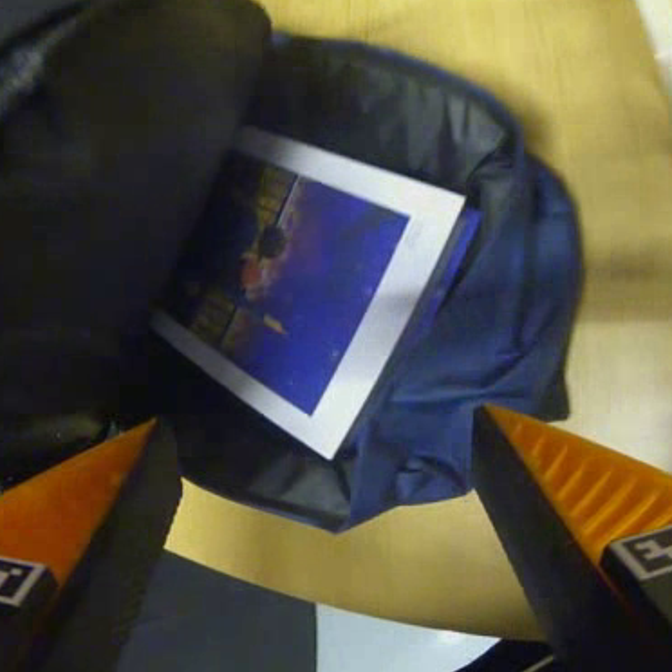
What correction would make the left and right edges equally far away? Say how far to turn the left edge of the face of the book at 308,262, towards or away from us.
turn it 38° towards us
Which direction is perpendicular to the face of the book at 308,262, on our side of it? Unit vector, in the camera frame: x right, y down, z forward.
(-0.57, 0.09, -0.81)
